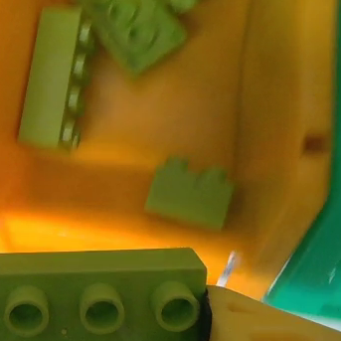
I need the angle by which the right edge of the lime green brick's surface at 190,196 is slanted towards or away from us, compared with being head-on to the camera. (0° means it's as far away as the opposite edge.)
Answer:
away by 4 degrees
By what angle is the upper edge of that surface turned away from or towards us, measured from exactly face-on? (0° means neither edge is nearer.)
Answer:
away by 3 degrees
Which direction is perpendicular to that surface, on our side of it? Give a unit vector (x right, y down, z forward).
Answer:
x=0.03, y=-0.11, z=-0.99
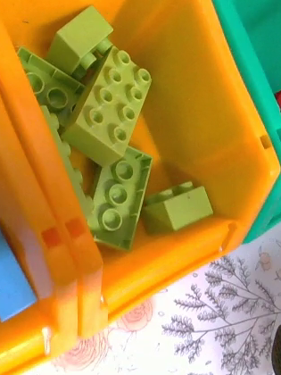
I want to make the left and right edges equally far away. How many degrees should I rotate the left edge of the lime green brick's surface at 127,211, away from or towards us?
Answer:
turn it away from us by 25 degrees
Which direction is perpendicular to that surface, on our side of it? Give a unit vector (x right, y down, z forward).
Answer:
x=0.45, y=-0.28, z=-0.85
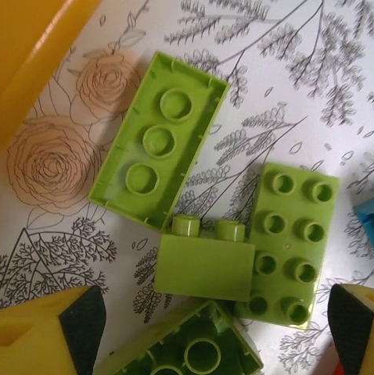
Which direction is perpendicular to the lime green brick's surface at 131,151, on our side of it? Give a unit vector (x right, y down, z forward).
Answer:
x=-0.09, y=-0.04, z=-1.00
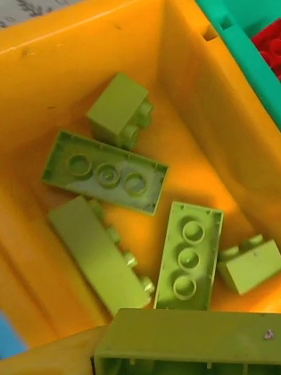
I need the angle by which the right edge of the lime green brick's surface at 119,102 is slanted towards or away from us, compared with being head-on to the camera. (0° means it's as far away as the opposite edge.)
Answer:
towards by 3 degrees
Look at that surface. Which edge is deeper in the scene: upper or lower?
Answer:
upper
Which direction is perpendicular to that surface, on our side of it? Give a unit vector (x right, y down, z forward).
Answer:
x=0.00, y=-0.21, z=-0.98
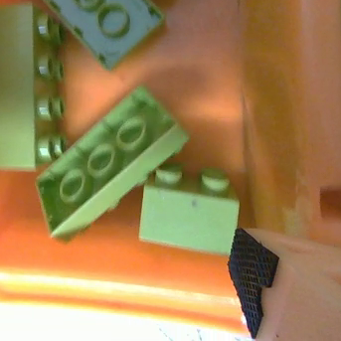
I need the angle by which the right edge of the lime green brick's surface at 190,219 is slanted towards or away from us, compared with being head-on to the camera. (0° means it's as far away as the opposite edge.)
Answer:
towards by 1 degree
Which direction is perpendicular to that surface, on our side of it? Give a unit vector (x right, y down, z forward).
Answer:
x=-0.06, y=0.15, z=-0.99
